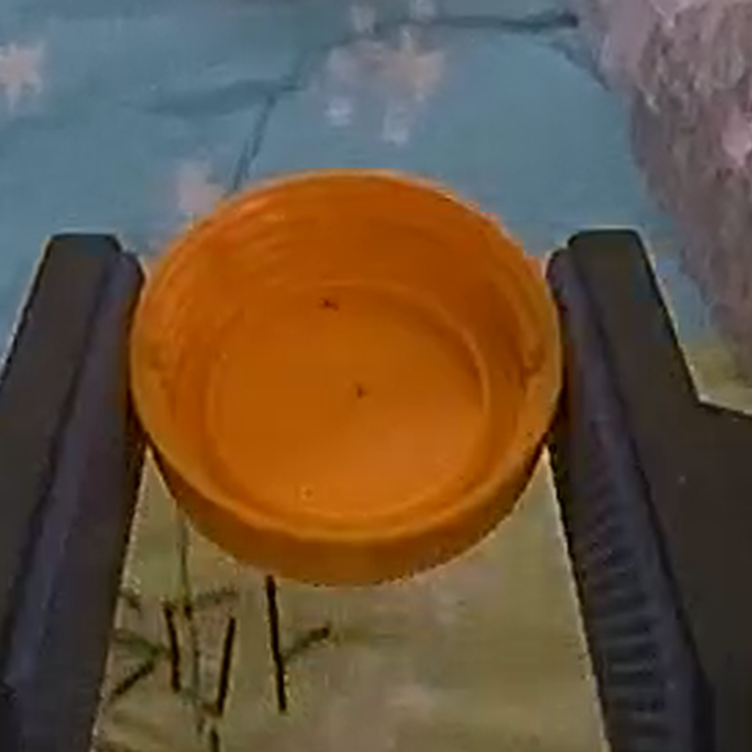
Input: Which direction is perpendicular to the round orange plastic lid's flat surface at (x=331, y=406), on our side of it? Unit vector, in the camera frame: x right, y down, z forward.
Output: x=0.01, y=-0.49, z=-0.87
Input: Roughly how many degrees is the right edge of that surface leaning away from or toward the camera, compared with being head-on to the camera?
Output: 1 degree toward the camera
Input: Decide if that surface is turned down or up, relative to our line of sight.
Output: up
